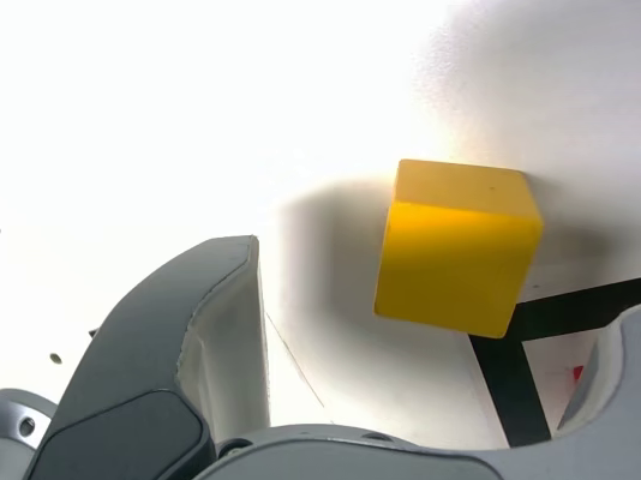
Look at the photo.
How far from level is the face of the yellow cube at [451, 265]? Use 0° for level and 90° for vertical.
0°
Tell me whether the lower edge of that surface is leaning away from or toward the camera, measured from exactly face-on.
Away
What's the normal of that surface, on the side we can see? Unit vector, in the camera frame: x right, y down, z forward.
[-0.19, 0.44, -0.88]
